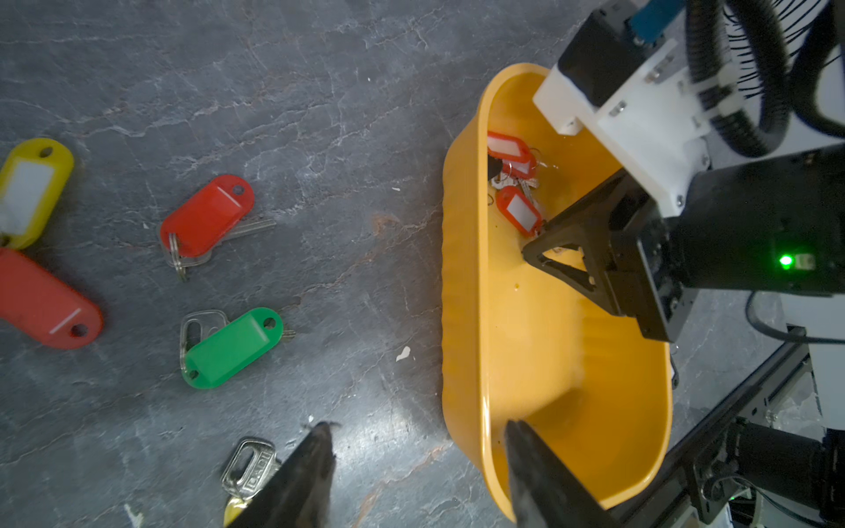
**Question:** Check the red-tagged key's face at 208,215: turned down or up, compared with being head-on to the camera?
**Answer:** up

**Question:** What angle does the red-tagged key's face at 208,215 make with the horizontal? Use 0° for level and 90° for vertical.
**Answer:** 3 degrees

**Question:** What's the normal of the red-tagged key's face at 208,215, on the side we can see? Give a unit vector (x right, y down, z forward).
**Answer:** [0.45, -0.15, -0.88]

